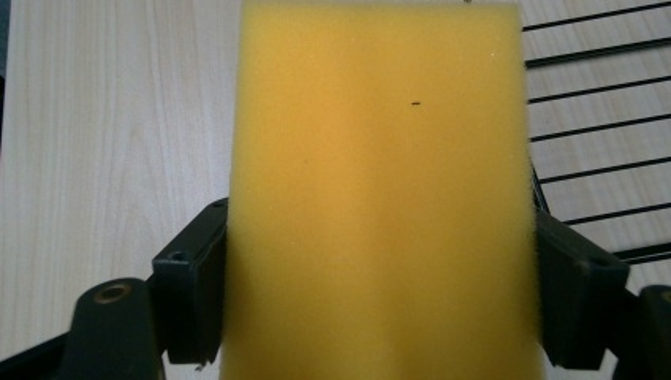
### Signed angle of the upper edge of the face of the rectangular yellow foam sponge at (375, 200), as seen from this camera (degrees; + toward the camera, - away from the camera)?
-5

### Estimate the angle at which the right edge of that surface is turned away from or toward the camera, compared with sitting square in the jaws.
0 degrees

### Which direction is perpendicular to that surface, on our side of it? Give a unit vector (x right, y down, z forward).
x=0.00, y=-0.12, z=-0.99

